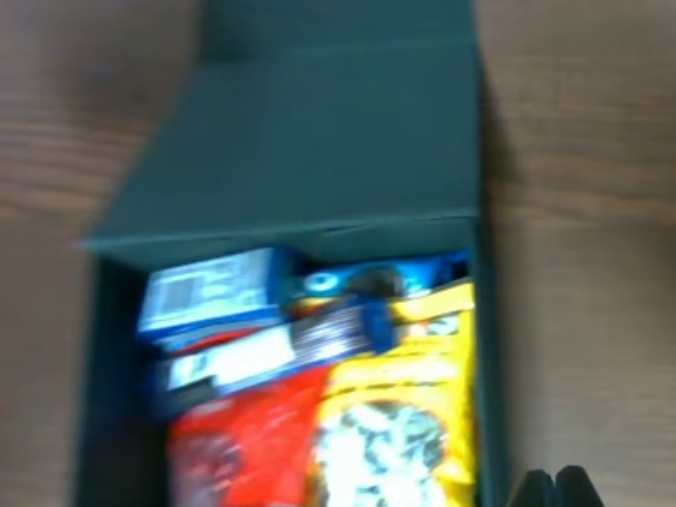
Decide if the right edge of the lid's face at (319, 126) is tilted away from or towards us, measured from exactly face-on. Towards
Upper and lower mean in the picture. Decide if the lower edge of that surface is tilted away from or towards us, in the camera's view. Towards
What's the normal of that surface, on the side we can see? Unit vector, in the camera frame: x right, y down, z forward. x=-0.28, y=-0.68, z=-0.68
